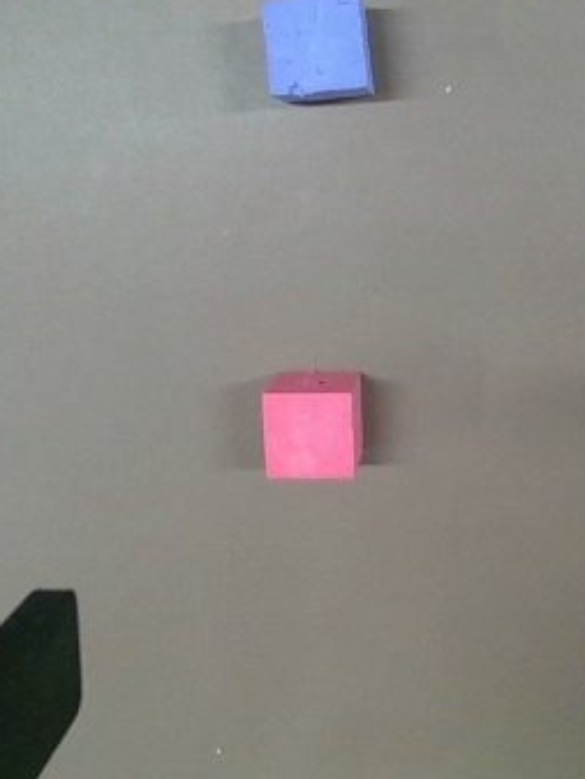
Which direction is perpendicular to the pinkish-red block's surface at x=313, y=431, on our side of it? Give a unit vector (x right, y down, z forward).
[-0.20, 0.26, -0.95]
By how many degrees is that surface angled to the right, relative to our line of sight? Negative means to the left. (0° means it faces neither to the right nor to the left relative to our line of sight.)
-11
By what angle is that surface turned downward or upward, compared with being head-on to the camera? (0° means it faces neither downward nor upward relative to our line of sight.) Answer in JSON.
{"direction": "down", "degrees": 18}
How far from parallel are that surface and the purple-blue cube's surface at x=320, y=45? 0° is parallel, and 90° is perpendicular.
2 degrees
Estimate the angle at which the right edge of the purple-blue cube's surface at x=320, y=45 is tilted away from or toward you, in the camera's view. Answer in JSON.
{"direction": "toward", "degrees": 8}
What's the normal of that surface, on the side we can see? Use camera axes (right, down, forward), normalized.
[-0.16, 0.25, -0.96]
